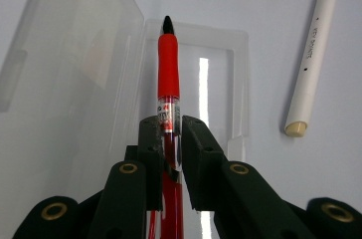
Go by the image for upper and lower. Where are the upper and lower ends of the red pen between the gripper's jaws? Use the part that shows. column 166, row 16 and column 175, row 238
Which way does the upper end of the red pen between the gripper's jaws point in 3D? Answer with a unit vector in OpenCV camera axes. x=-0.05, y=-0.97, z=0.22
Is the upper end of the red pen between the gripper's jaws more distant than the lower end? Yep
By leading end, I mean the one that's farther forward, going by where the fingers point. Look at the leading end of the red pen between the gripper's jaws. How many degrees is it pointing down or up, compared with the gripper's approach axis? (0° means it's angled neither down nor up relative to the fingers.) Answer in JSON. {"direction": "up", "degrees": 59}
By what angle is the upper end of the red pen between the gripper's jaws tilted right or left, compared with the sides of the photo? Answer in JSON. {"direction": "left", "degrees": 2}
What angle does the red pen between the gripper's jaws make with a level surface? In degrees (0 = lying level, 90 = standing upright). 3°
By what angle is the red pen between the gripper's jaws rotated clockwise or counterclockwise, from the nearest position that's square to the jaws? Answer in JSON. {"direction": "counterclockwise", "degrees": 1}
